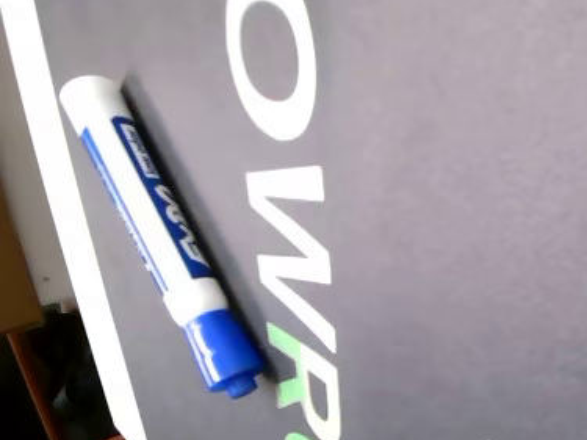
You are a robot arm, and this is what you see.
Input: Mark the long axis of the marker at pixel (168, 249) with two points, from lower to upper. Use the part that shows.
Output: (246, 393) and (79, 77)
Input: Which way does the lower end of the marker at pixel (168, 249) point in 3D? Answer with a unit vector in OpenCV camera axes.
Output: [0.42, 0.82, -0.38]
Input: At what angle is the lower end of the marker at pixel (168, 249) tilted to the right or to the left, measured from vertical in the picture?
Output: To the right by 28°
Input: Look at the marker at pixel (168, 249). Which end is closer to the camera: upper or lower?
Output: The lower end
